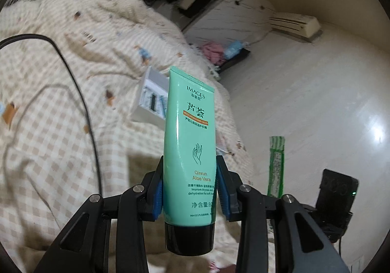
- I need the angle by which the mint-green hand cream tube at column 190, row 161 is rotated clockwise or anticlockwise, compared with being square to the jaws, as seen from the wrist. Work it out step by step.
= Ends: upper column 191, row 66; lower column 189, row 255
Axis, lower to upper (right, down, forward): [0.00, -0.94, 0.35]
Fingers: [-0.04, -0.35, 0.94]
Result: Clockwise by 1°.
